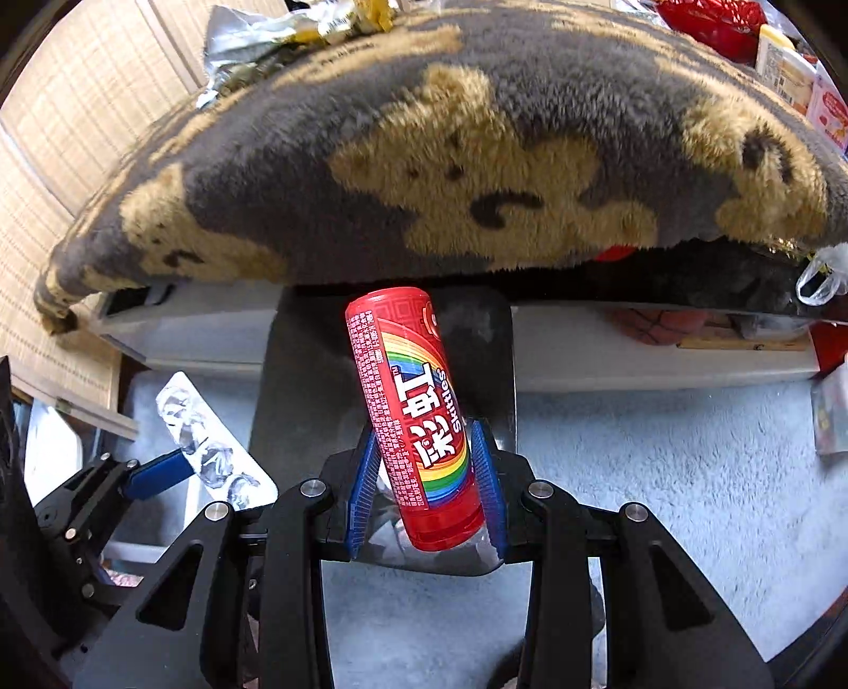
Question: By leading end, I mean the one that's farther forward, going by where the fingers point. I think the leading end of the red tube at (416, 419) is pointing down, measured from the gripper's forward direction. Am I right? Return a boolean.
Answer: False

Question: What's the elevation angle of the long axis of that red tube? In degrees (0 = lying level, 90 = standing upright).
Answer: 25°.

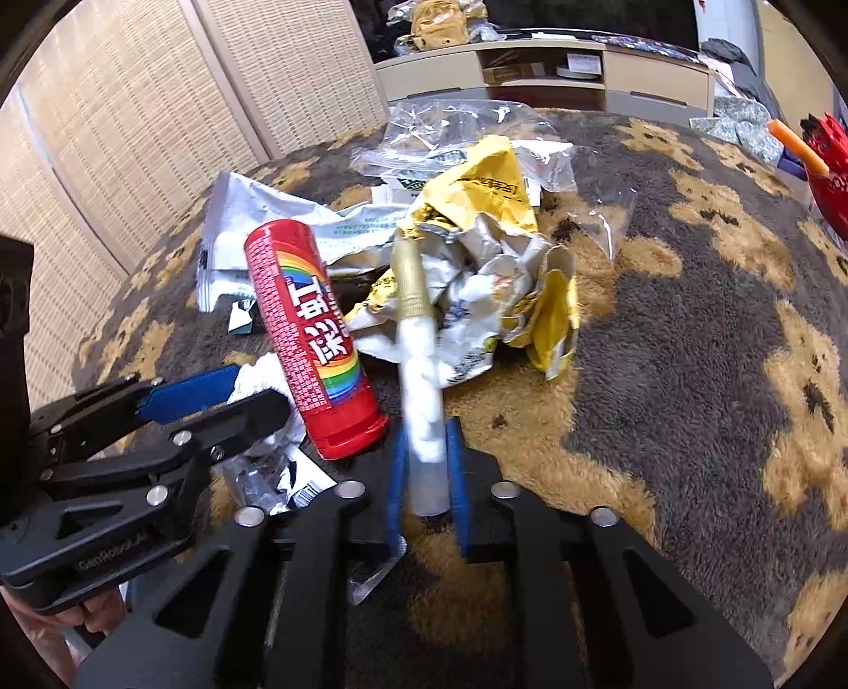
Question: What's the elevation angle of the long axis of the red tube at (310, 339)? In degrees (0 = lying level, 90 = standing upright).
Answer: 42°.

